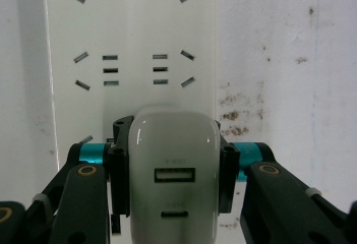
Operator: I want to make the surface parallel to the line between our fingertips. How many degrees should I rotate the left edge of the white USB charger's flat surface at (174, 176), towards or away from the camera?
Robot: Turn it 1° towards the camera
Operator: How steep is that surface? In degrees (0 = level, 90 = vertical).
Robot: 5°
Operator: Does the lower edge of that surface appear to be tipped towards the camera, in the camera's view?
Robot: No
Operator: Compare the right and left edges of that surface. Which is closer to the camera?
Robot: Left
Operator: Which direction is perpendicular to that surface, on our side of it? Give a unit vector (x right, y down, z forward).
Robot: [0.16, 0.11, -0.98]
